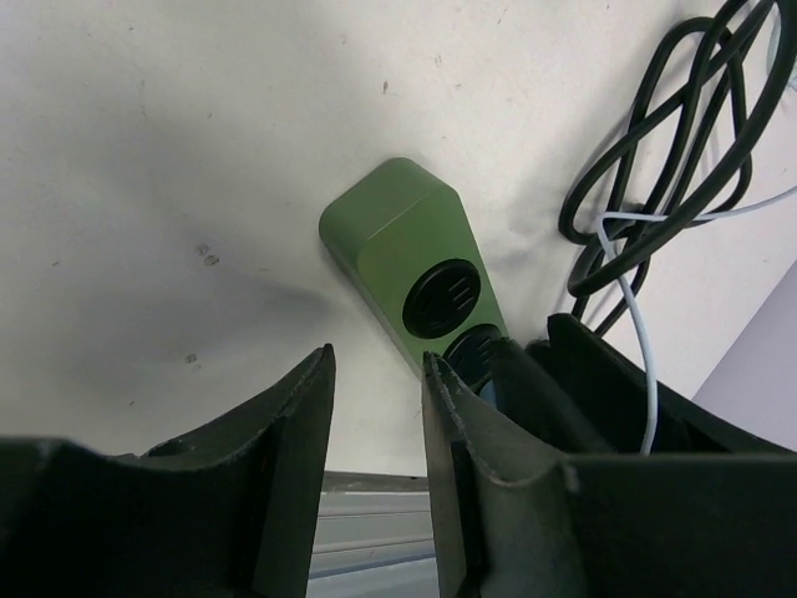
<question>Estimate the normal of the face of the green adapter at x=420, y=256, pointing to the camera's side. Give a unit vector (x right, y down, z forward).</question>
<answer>x=0.52, y=0.46, z=-0.72</answer>
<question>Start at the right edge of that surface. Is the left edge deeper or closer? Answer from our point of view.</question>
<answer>closer</answer>
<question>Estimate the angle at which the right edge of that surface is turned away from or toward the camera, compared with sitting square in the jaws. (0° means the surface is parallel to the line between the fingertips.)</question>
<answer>32 degrees away from the camera</answer>
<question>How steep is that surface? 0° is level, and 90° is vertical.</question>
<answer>4 degrees</answer>
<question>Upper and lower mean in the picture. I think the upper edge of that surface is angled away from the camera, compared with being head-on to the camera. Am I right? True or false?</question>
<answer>false</answer>
